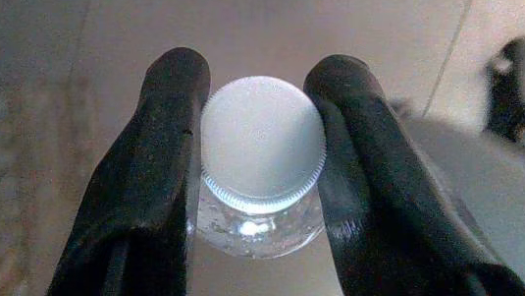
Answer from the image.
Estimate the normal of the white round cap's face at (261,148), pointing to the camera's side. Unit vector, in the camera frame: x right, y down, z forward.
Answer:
(0.05, 0.02, -1.00)
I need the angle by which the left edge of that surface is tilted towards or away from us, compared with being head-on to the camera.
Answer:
towards by 3°
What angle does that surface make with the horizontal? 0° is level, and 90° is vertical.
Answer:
15°
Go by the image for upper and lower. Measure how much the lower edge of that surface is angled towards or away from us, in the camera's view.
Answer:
away by 1°
